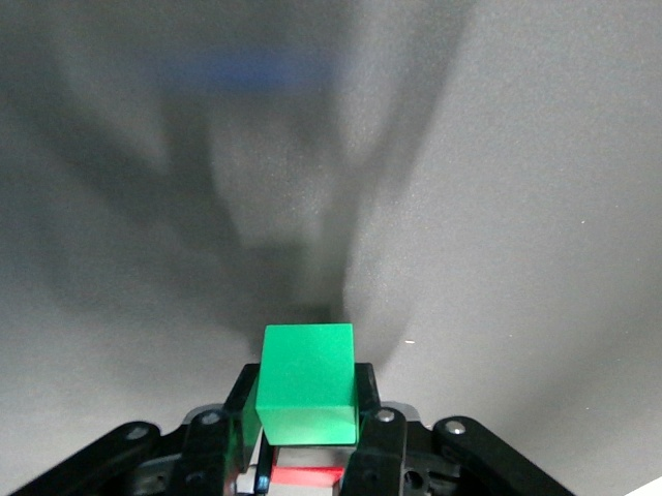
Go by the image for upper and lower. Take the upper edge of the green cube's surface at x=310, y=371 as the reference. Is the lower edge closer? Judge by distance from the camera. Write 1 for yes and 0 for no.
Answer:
1
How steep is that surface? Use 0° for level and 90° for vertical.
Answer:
86°
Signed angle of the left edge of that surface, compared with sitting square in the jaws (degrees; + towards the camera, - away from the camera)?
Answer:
-1
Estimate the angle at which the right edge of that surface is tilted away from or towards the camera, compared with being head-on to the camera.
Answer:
5° towards
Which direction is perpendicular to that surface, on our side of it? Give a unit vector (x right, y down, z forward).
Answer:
x=-0.04, y=-0.71, z=-0.71
